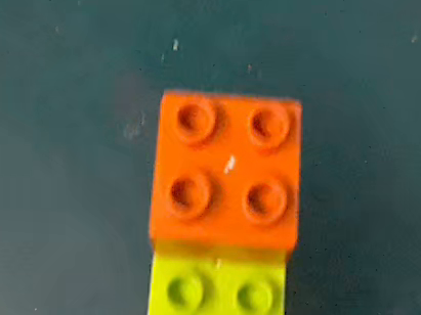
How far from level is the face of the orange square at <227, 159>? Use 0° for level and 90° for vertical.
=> 3°.
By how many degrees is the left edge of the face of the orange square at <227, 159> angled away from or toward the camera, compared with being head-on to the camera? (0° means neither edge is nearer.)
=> Toward by 6°.
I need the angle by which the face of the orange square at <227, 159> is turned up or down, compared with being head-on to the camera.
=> Up by 18°.
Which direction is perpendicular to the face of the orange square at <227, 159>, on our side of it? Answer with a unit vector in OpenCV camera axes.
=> (0.07, -0.31, -0.95)
